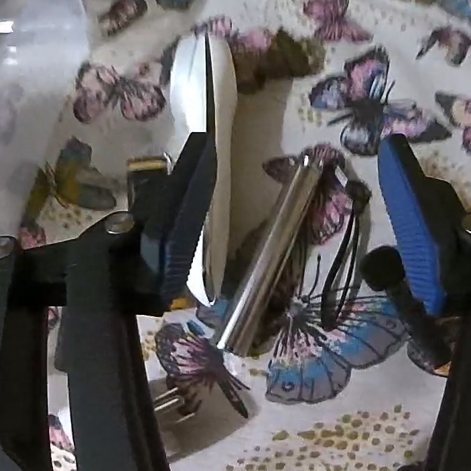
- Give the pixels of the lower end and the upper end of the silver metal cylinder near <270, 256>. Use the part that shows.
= <226, 352> and <312, 156>
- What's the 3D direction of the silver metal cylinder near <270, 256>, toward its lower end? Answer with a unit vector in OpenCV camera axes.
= [-0.41, 0.85, -0.31]
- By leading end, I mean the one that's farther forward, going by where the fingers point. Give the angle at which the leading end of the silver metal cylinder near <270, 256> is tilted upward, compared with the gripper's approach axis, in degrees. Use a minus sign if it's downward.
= 26
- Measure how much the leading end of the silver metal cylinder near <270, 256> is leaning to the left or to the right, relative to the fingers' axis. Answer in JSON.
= {"direction": "right", "degrees": 22}
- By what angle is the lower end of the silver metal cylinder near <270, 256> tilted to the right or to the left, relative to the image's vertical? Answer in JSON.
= {"direction": "left", "degrees": 24}
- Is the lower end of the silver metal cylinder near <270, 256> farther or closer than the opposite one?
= Closer
